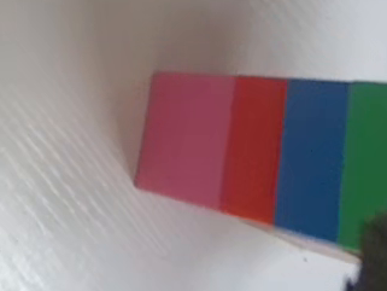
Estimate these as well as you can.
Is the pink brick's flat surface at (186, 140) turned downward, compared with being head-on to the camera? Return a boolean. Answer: False
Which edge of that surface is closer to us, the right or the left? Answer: The right edge.
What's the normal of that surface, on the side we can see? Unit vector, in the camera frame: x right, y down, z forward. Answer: (-0.80, -0.13, -0.58)
